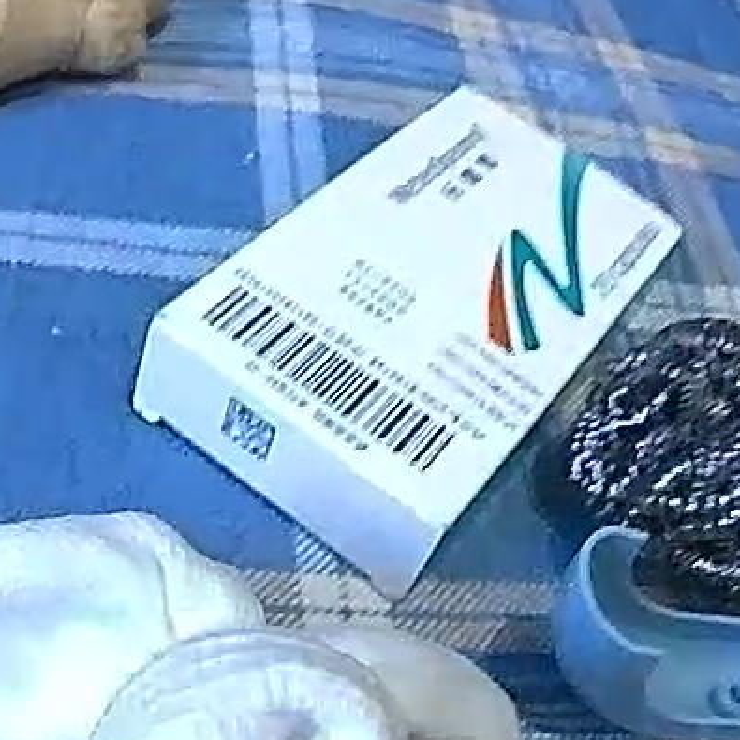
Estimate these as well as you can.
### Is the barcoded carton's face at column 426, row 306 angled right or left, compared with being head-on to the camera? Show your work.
Normal (right, down, forward): (0.28, -0.63, -0.72)
Result: Right

